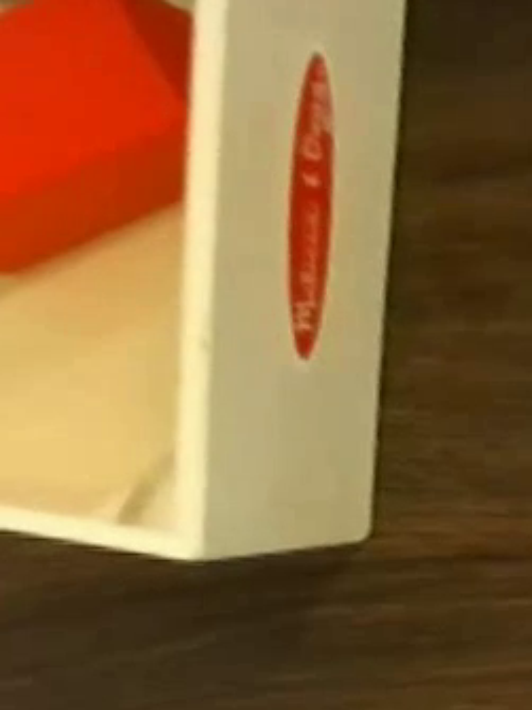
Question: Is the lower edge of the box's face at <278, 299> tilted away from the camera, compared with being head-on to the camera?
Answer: Yes

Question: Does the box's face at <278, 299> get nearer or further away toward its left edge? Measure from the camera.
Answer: Nearer

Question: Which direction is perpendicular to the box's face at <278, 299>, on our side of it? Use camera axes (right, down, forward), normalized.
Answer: (0.88, 0.12, -0.45)

